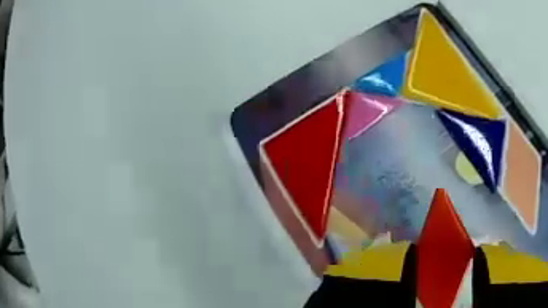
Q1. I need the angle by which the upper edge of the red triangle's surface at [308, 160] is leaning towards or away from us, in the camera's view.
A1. Away by 10 degrees.

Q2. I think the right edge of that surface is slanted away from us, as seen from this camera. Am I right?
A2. No.

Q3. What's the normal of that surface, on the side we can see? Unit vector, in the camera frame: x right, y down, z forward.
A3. (-0.26, -0.18, -0.95)

